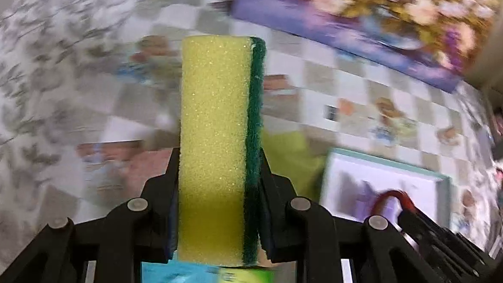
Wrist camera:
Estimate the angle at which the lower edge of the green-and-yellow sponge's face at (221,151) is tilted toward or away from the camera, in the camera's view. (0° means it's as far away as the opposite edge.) 7° away
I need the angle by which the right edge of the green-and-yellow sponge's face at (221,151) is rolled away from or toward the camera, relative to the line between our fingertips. 4° toward
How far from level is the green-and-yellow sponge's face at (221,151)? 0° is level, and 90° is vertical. 26°
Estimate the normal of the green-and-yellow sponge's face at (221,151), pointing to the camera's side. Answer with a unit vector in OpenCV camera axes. x=0.09, y=0.09, z=-0.99
